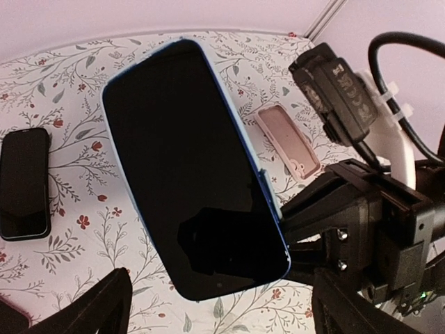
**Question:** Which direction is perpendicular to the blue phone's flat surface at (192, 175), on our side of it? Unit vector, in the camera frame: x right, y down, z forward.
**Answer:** [-0.18, 0.05, -0.98]

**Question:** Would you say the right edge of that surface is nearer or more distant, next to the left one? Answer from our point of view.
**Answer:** Nearer

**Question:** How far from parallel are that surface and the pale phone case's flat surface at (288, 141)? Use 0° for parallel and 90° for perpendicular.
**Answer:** 42 degrees

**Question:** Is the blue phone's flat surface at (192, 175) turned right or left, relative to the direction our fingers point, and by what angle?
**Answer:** 11 degrees left

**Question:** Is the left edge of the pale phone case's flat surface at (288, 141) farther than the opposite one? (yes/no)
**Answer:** No

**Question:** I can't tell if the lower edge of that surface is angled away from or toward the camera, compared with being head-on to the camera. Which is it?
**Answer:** Toward the camera

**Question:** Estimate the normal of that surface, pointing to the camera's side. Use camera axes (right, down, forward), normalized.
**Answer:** [0.36, -0.39, -0.84]

